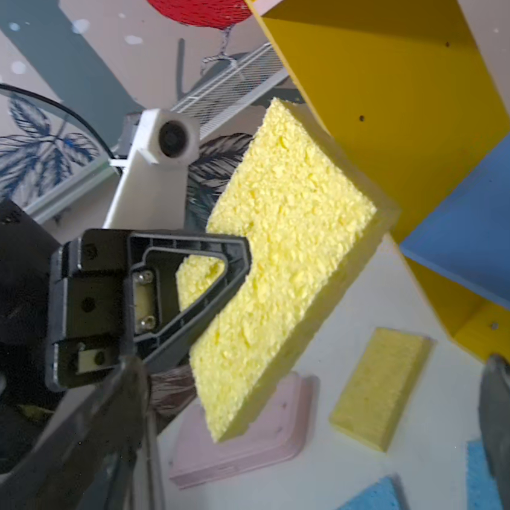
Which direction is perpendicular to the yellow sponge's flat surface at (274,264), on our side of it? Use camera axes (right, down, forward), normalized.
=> x=-0.78, y=-0.05, z=-0.63
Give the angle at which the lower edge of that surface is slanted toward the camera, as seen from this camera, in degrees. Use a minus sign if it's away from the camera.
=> 3
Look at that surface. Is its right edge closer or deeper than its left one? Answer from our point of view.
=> closer
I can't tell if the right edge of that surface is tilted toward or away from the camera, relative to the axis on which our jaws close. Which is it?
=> toward
